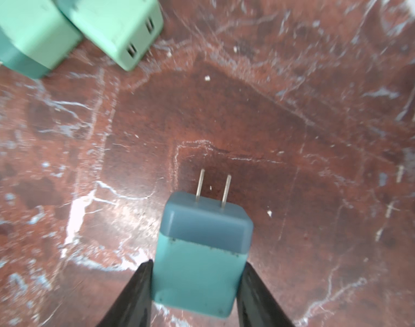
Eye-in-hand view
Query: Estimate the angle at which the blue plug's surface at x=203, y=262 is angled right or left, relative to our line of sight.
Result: right by 2 deg
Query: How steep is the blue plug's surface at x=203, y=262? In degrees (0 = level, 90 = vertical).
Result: 3 deg
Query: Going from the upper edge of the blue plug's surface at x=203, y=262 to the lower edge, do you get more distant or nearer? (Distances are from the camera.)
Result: more distant
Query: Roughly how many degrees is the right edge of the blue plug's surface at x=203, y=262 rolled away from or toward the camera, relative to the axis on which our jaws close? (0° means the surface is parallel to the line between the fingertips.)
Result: toward the camera by 1 deg
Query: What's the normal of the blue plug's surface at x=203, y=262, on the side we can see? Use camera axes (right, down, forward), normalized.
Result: [0.06, 0.09, -0.99]
